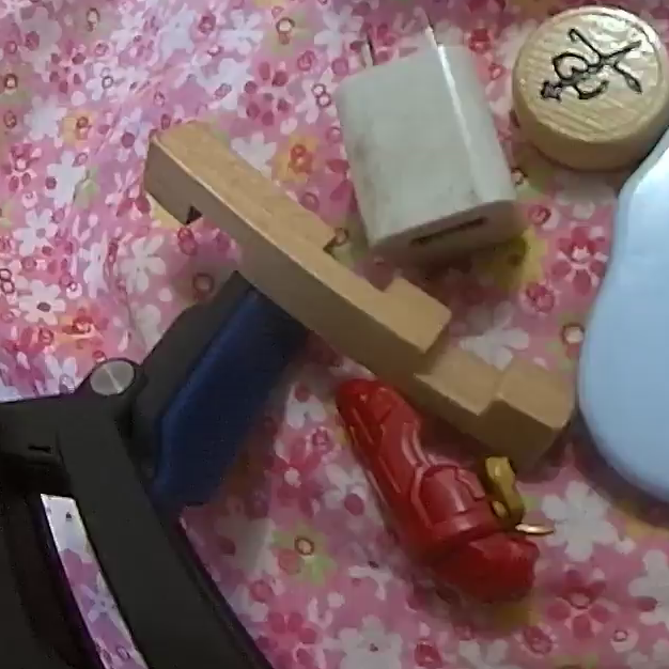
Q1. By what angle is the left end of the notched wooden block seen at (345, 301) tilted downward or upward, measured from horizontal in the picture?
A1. Up by 40°.

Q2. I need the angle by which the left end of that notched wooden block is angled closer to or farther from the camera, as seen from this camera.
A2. Farther by 8°.

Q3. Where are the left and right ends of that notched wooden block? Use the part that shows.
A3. (162, 126) and (550, 450)

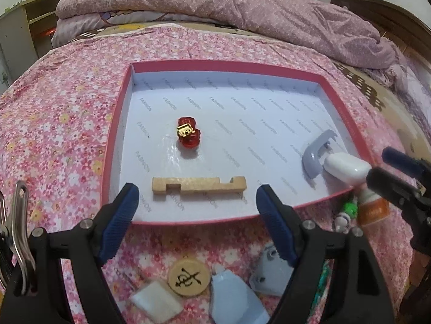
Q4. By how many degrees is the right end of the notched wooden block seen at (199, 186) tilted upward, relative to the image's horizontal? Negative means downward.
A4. -1

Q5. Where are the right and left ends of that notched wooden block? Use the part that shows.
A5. (246, 186) and (151, 184)

